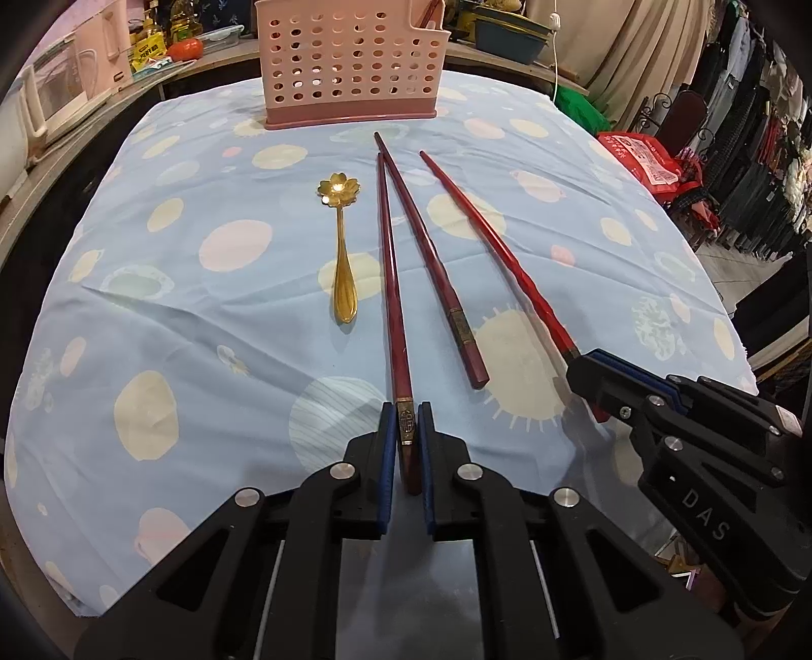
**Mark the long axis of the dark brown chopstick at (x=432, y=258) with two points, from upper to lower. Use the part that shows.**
(x=375, y=132) and (x=483, y=387)

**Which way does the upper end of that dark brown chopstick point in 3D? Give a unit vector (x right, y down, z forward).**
(-0.26, -0.85, 0.46)

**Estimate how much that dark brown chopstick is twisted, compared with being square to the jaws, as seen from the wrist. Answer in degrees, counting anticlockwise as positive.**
20

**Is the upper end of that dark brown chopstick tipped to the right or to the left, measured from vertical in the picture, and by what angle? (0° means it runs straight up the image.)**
left by 23°

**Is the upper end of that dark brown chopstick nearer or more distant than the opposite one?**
more distant

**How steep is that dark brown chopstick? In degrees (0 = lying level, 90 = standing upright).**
1°

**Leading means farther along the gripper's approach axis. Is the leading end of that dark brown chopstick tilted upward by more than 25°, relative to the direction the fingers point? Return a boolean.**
true

